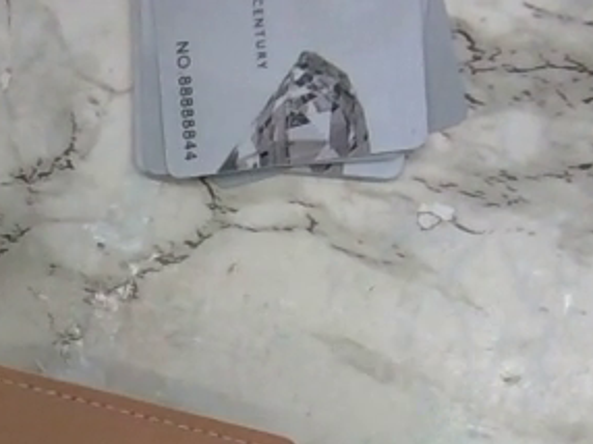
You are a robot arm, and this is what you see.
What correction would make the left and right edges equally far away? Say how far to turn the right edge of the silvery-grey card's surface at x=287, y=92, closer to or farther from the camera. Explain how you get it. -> Normal (right, down, forward): [0.06, -0.25, -0.97]
Result: turn it 3 degrees closer to the camera
